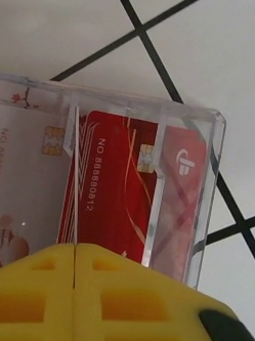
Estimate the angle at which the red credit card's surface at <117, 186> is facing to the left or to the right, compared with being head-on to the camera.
26 degrees to the right

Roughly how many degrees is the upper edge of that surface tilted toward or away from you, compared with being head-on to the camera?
8 degrees toward me

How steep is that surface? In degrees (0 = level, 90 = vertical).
43 degrees

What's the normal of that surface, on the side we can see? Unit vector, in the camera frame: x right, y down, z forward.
[0.46, 0.09, -0.88]

